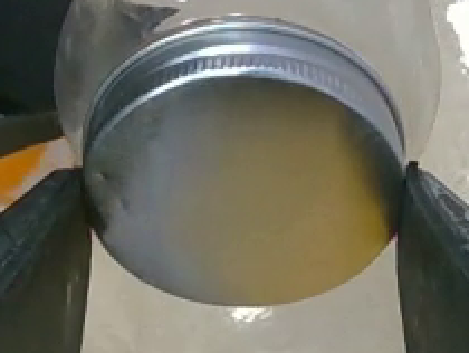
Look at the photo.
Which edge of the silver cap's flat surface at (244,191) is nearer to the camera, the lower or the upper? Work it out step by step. Normal (right, down, forward): [0.00, 0.61, -0.80]
Result: upper
